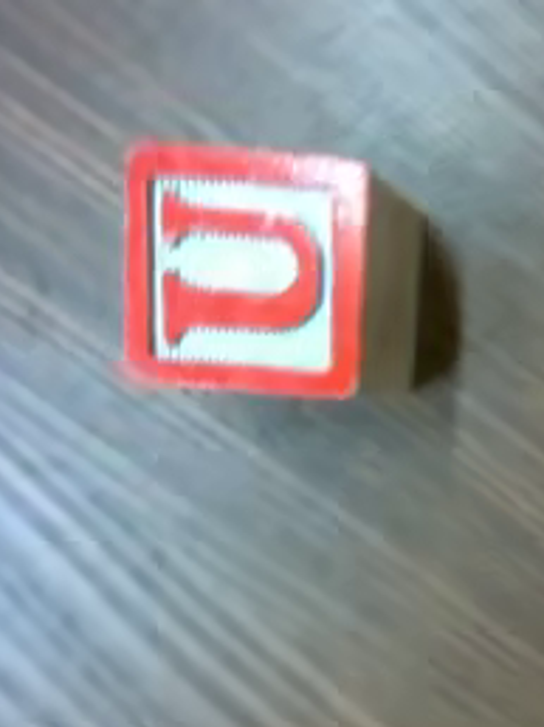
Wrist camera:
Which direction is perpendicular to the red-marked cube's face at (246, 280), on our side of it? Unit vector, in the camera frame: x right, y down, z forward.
x=-0.40, y=-0.01, z=-0.92
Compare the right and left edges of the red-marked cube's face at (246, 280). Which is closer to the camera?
the right edge
